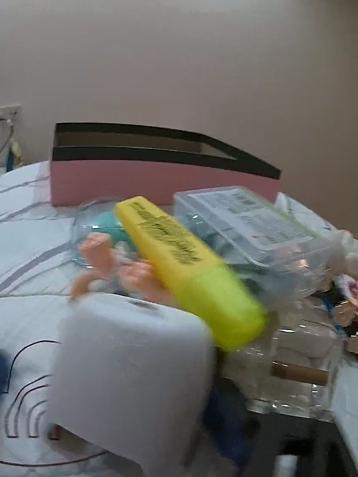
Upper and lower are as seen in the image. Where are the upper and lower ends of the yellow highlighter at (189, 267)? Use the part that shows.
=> (121, 198) and (252, 341)
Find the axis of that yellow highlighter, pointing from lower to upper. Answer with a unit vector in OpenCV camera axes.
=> (-0.52, -0.48, 0.70)
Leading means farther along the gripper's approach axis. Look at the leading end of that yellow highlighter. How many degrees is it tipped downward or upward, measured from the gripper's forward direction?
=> 24 degrees up
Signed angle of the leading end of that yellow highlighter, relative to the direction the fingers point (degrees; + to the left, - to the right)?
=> 17
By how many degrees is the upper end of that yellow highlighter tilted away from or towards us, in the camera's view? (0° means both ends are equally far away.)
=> 45 degrees away
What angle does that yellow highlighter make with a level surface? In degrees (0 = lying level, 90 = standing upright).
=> 1 degree
